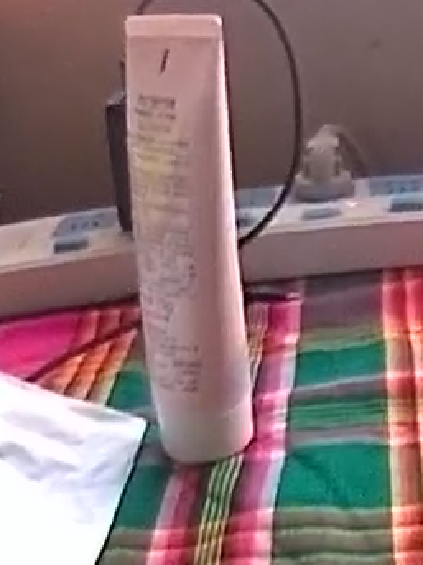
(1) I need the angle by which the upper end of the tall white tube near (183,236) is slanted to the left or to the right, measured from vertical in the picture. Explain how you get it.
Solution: Ends: upper (177,10); lower (203,462)
Result: To the left by 3 degrees
